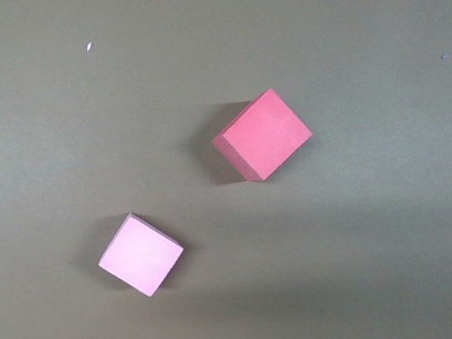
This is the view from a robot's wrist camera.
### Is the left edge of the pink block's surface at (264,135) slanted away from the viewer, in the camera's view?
nope

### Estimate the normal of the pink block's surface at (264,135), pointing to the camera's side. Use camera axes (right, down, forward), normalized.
(0.19, -0.03, -0.98)

